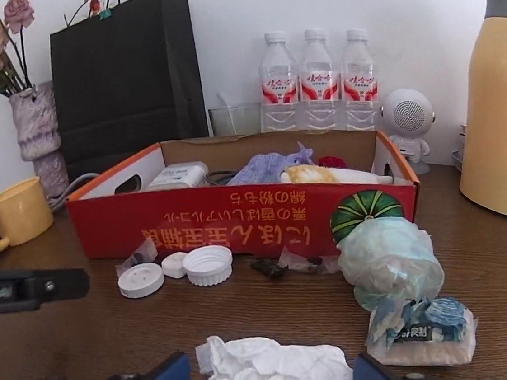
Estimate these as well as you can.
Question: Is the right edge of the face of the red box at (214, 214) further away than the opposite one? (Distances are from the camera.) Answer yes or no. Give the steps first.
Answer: Normal (right, down, forward): [-0.20, 0.41, -0.89]
Result: No.

